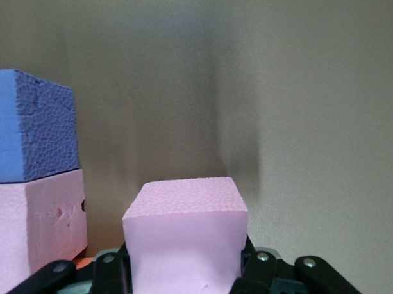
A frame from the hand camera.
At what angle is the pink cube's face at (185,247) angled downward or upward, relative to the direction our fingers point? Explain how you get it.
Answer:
Normal (right, down, forward): (0.03, 0.18, -0.98)
Fingers: (0.03, -0.14, 0.99)
Result: down by 3 degrees
